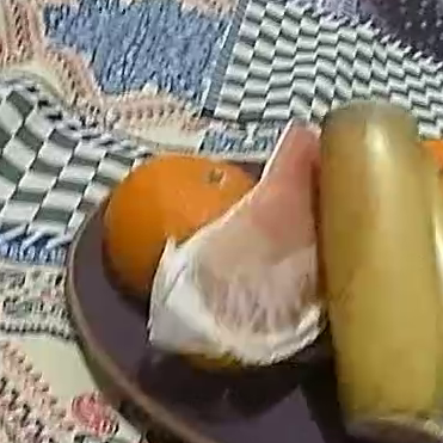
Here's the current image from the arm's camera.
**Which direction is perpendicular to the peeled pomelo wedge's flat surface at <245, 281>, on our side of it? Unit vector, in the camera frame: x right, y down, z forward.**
[0.63, -0.32, -0.71]

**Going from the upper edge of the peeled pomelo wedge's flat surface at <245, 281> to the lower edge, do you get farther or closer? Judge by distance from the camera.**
Closer

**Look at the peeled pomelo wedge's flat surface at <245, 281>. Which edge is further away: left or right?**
Right

